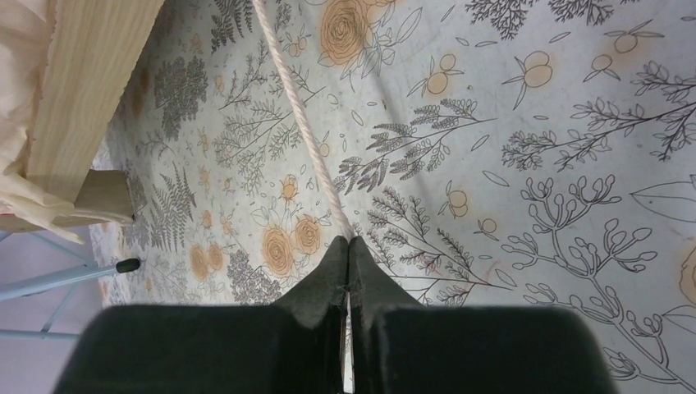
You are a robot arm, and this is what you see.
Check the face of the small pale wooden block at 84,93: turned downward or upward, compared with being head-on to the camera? Down
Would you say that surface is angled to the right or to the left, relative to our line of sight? Right
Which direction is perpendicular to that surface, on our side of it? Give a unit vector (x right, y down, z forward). (0.38, 0.92, -0.14)
